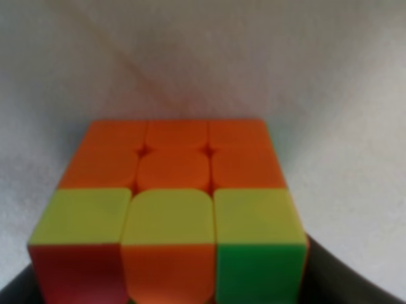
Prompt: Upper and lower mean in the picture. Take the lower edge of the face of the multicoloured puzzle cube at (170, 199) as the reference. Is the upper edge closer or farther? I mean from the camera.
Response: Farther

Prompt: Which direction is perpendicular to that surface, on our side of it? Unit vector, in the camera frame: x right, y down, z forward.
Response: x=0.01, y=-0.84, z=-0.54

